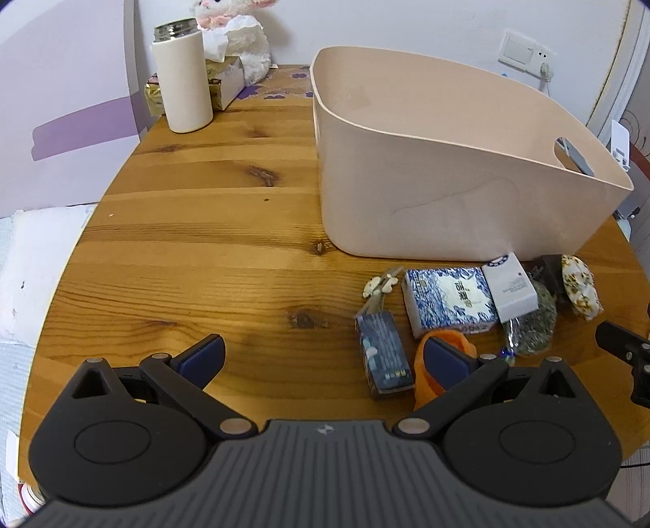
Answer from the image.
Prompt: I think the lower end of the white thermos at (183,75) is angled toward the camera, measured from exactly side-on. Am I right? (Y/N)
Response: N

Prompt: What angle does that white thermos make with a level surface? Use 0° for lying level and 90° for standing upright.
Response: 86°

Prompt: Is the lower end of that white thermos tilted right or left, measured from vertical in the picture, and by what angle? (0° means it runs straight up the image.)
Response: 6° right

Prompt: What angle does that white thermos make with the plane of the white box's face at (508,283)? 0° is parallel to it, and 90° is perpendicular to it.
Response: 43°

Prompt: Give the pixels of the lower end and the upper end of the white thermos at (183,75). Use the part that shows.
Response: (190,132) and (179,19)

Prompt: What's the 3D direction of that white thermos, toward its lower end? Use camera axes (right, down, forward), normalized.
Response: [-0.11, 0.60, 0.79]

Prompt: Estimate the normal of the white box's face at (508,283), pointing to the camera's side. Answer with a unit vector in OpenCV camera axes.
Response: [-0.51, -0.80, -0.33]

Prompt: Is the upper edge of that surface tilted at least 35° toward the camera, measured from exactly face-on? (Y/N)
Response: N

